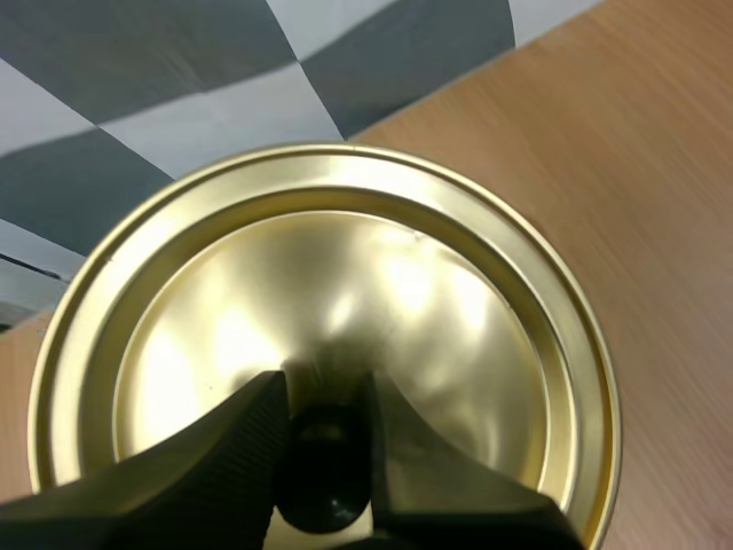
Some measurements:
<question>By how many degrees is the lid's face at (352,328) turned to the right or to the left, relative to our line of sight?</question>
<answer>Left by 2 degrees</answer>
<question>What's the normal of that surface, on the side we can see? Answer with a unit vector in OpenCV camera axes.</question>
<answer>[0.00, -0.09, -1.00]</answer>
